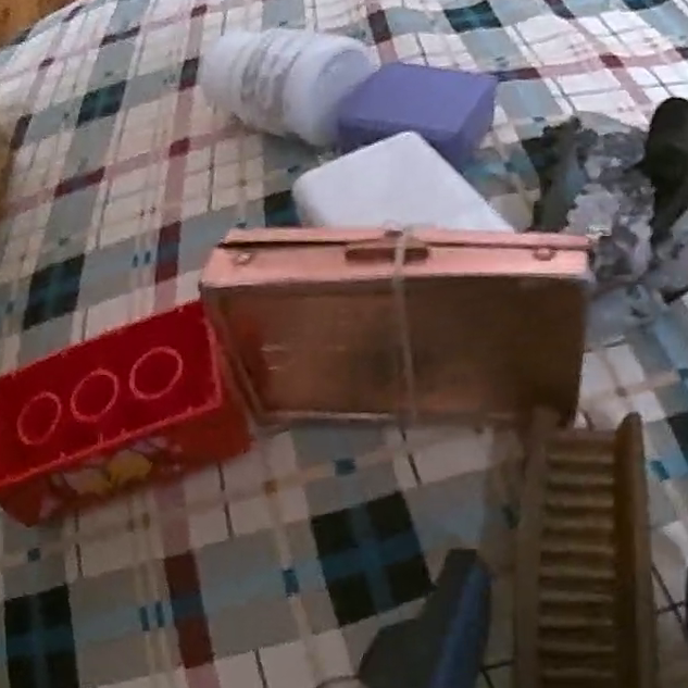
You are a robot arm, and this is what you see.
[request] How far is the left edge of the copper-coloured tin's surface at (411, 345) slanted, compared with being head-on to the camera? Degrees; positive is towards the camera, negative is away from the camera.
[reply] -8
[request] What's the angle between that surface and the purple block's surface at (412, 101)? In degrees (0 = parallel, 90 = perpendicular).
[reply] 79 deg
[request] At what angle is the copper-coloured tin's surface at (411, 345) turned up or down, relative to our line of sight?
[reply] 44 deg down
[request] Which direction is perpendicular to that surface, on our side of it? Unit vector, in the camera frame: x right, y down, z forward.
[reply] x=-0.17, y=0.69, z=-0.70
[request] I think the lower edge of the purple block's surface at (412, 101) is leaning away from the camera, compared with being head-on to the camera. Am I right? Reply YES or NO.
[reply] NO
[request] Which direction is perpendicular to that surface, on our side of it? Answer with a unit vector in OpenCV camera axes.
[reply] x=-0.17, y=-0.58, z=-0.80
